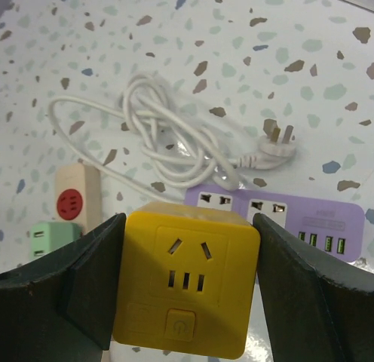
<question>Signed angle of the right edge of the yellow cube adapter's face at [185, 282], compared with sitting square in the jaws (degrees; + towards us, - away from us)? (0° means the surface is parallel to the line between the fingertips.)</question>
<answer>1</answer>
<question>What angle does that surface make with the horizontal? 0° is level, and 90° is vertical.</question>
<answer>20 degrees</answer>
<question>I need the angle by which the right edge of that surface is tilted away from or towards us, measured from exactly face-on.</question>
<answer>3 degrees towards us</answer>
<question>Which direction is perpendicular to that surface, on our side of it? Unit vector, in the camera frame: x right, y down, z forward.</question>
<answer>(-0.04, -0.03, -1.00)</answer>
